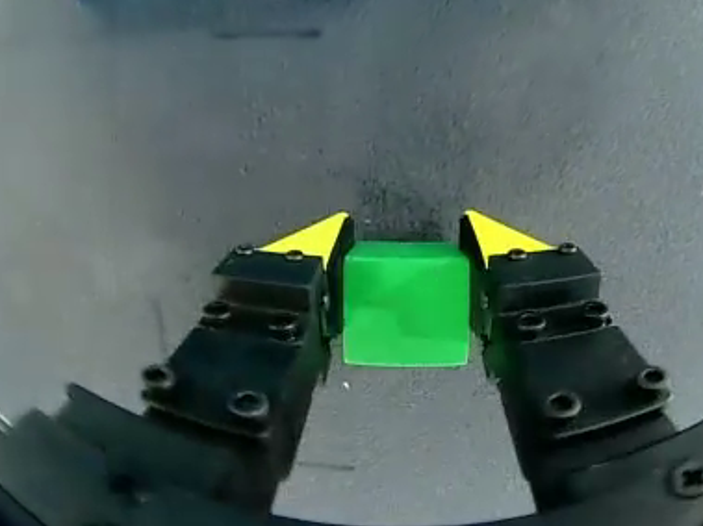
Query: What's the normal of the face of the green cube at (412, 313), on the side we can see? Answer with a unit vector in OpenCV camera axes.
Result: x=-0.13, y=0.15, z=-0.98
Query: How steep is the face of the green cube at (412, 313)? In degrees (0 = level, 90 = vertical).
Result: 2 deg
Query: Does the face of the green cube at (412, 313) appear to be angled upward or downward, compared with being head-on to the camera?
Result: down
